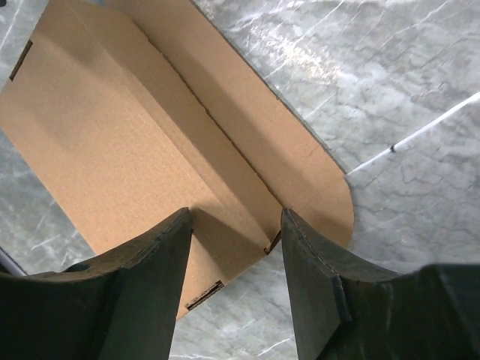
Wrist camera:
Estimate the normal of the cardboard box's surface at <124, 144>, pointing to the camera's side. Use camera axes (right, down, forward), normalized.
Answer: [-0.36, 0.18, -0.91]
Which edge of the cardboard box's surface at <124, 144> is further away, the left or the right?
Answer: the left edge
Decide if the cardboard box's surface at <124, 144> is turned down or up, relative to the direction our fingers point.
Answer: up
